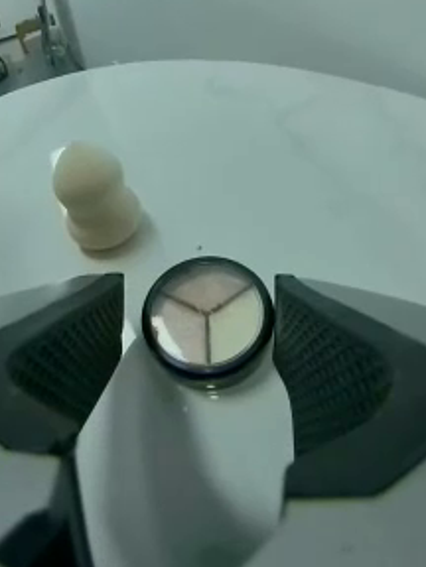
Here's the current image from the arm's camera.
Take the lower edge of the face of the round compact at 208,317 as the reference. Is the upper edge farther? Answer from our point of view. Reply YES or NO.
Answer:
YES
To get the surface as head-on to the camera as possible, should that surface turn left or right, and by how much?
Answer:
Turn it 8 degrees right
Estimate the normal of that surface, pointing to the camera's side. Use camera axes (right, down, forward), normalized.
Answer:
(-0.12, -0.45, -0.89)
